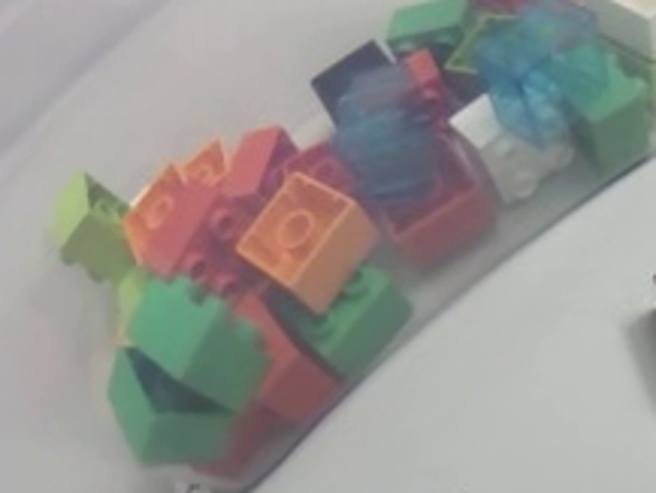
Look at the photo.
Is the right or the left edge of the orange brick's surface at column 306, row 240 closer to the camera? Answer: left
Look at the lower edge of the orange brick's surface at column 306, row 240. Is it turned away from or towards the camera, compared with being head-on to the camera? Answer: away
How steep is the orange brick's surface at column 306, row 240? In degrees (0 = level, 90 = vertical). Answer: 84°
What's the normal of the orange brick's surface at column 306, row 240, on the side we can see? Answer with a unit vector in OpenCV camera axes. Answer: (0.43, 0.63, -0.64)
